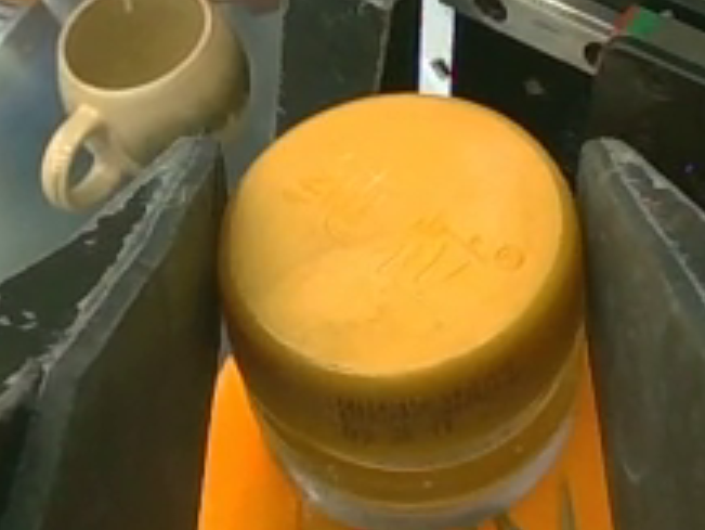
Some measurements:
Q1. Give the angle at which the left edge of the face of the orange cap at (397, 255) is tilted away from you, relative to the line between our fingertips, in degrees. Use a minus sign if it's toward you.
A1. 5

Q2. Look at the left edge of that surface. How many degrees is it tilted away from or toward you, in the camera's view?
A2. 7° away

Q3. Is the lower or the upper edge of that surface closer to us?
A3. Lower

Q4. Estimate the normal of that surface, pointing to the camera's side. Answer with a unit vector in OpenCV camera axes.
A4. (-0.13, -0.54, -0.83)

